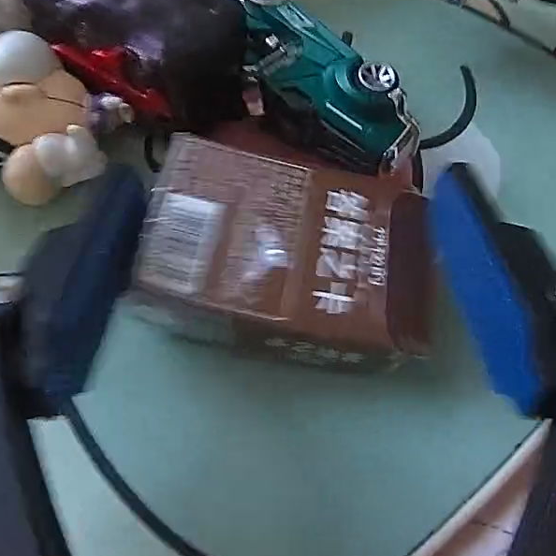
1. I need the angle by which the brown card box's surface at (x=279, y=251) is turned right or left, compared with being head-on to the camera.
4° right
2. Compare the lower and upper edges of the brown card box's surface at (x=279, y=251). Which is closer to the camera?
the lower edge
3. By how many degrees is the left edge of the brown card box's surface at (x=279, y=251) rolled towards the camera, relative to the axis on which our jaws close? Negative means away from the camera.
3
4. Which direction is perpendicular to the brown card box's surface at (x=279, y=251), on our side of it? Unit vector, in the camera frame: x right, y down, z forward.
[0.06, -0.37, -0.93]
